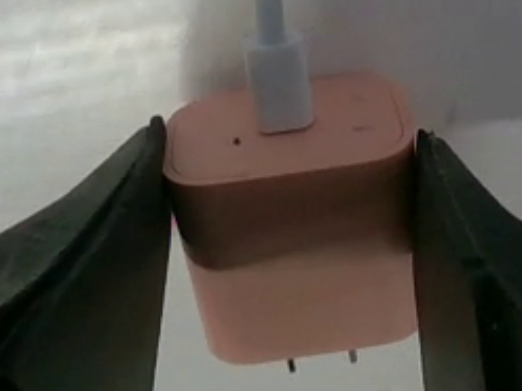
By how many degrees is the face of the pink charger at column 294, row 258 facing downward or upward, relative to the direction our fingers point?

20 degrees upward

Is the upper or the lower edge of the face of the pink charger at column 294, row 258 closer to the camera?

The upper edge

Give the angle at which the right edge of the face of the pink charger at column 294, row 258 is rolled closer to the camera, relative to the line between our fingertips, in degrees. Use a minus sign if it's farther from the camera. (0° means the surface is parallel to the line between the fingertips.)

-5

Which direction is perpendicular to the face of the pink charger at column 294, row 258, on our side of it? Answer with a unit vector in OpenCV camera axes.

[0.02, 0.64, -0.76]

